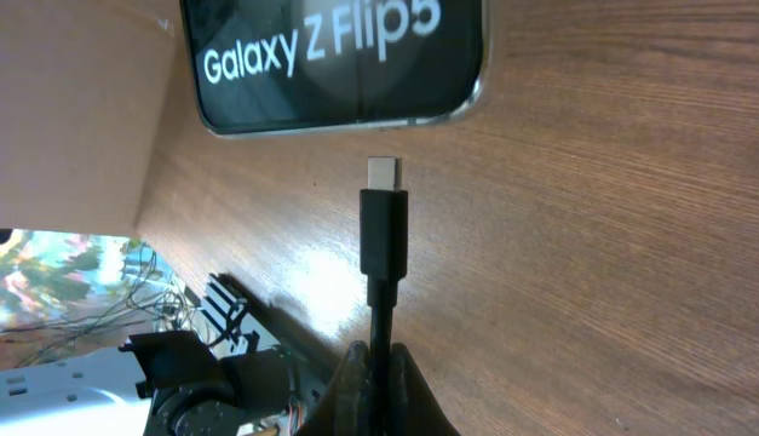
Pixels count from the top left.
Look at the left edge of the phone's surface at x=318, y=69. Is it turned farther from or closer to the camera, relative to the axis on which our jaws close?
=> Farther from the camera.
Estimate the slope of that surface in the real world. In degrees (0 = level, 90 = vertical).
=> 19 degrees.
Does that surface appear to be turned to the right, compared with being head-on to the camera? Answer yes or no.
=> No.
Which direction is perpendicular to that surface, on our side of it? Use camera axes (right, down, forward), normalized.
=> x=-0.61, y=0.23, z=-0.76
